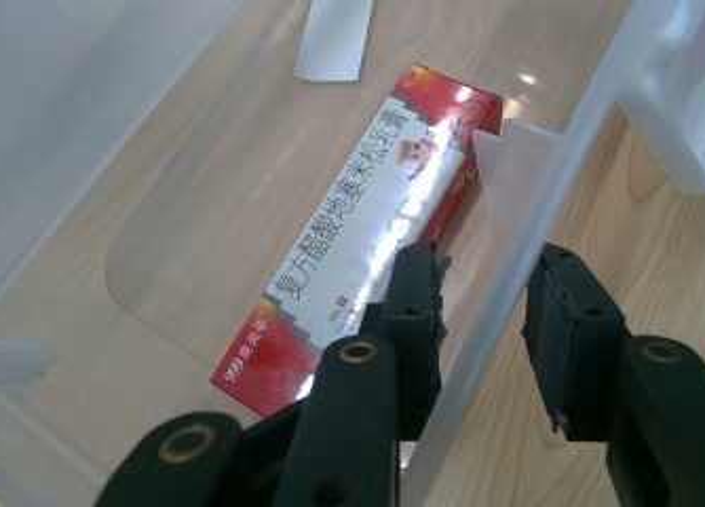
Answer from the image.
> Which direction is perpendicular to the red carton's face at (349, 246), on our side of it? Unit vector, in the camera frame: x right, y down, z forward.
[-0.29, -0.28, -0.92]
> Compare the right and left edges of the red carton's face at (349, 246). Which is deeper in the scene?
the left edge
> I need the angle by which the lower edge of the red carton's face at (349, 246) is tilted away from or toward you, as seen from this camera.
toward me by 18 degrees
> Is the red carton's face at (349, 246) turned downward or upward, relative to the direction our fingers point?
upward
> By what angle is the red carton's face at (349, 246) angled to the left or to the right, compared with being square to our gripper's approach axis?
to the left by 8 degrees
